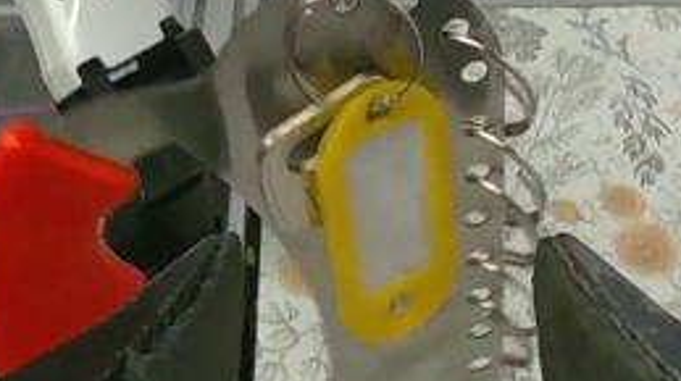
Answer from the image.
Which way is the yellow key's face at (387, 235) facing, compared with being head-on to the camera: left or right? Right
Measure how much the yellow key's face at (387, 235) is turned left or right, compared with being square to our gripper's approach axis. 21° right
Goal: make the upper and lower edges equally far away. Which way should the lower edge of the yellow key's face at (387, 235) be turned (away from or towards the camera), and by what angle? Turn it 29° towards the camera
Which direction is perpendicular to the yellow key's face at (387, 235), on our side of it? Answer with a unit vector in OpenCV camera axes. (0.27, 0.43, -0.86)
